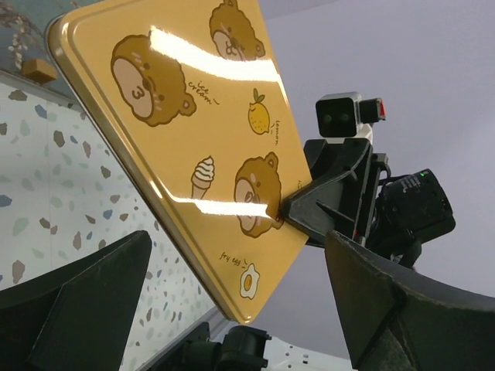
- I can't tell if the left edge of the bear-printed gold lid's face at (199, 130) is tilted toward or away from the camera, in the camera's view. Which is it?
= toward the camera
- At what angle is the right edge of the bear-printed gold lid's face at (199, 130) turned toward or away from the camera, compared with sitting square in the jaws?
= 47° away from the camera
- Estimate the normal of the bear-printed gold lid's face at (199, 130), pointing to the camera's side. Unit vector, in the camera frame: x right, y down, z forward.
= x=0.73, y=0.07, z=-0.68
